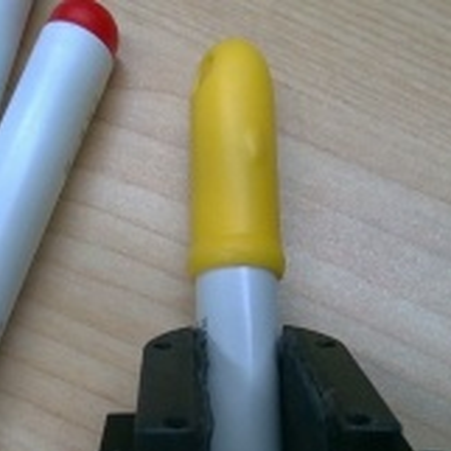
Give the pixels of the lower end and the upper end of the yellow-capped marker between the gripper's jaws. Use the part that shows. 234,277 and 231,38
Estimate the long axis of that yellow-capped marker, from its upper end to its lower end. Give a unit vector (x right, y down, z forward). (0.01, 0.92, -0.40)
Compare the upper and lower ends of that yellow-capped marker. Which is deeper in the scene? Upper.
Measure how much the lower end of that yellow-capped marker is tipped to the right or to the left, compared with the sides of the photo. 1 degree right.
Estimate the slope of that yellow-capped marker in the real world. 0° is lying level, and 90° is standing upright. 0 degrees.
